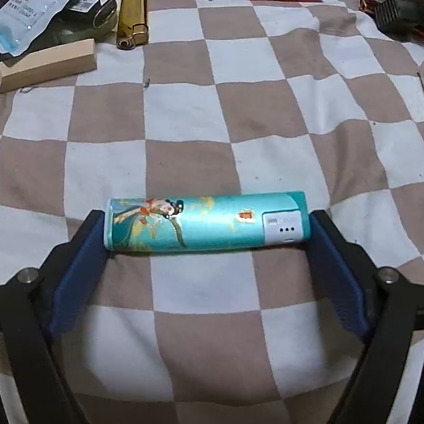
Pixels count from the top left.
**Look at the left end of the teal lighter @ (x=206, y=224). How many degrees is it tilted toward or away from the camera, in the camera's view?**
2 degrees toward the camera

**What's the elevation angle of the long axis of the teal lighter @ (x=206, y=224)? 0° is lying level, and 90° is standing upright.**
1 degree

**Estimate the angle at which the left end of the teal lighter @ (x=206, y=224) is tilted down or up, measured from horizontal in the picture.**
4 degrees down

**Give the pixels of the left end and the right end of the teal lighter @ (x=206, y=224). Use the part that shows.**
(x=103, y=227) and (x=308, y=214)

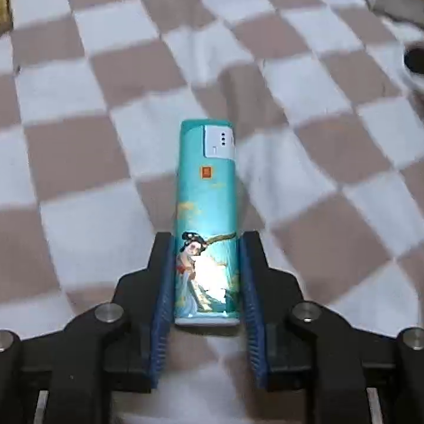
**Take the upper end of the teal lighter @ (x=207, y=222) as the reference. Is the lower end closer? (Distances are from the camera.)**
yep

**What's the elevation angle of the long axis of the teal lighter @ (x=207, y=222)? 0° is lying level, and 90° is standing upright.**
1 degree

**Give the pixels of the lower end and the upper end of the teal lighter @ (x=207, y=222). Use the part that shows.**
(x=207, y=325) and (x=207, y=119)

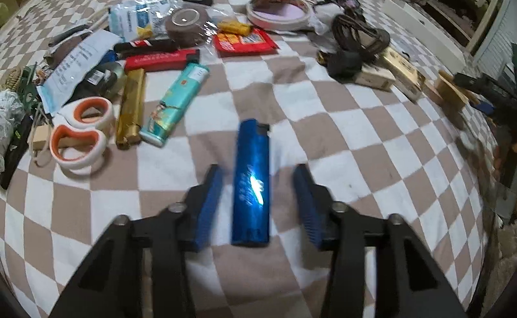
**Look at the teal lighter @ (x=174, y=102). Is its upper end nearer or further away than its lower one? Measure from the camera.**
further away

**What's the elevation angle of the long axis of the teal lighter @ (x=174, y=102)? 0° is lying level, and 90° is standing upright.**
2 degrees

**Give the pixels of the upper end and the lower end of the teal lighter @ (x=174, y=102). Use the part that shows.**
(x=202, y=64) and (x=148, y=143)

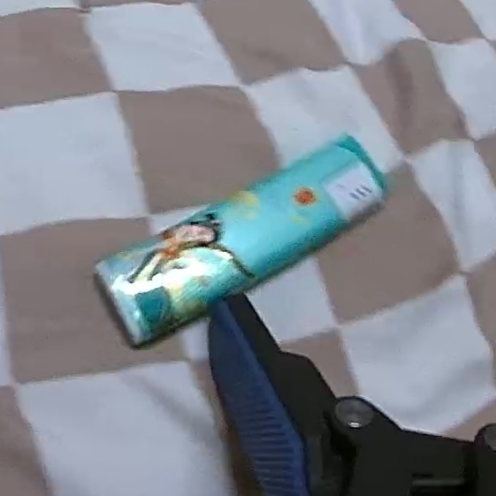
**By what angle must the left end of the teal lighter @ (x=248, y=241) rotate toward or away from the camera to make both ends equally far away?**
turn it 26 degrees away from the camera

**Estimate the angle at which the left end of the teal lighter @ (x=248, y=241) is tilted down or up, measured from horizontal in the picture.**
30 degrees down

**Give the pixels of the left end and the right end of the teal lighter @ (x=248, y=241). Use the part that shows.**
(x=114, y=313) and (x=377, y=161)

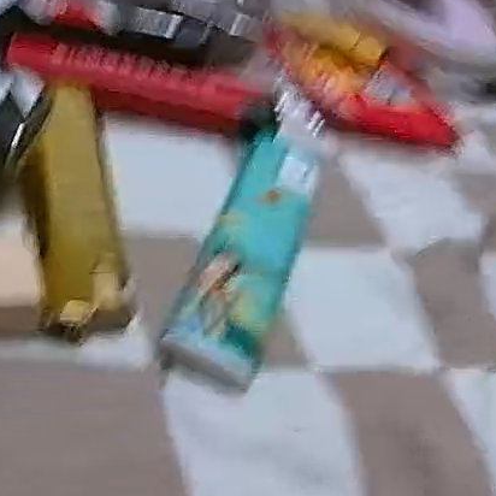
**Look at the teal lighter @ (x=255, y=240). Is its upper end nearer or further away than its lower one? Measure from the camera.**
further away

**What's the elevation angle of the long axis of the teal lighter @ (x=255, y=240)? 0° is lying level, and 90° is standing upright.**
0 degrees

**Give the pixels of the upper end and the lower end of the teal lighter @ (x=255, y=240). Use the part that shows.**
(x=305, y=100) and (x=197, y=377)

